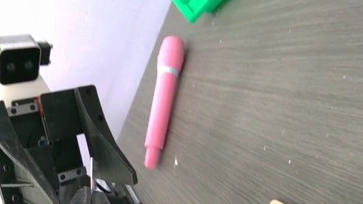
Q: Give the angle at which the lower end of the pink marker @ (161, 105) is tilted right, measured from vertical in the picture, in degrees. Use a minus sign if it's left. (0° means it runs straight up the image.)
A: -11
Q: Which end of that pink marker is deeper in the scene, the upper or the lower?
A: upper
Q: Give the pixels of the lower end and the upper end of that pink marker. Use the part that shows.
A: (149, 168) and (175, 36)
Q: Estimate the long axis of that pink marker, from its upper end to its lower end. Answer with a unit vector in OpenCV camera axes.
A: [-0.15, 0.94, -0.32]
